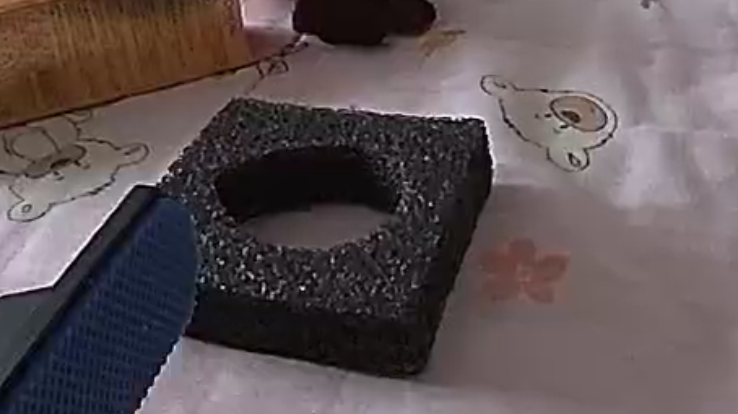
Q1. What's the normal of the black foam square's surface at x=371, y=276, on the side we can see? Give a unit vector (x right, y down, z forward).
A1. (-0.12, -0.79, -0.60)

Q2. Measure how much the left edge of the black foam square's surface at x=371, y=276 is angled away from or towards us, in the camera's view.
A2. Away by 11°.

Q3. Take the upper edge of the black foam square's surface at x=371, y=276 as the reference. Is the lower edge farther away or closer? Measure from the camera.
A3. Closer.

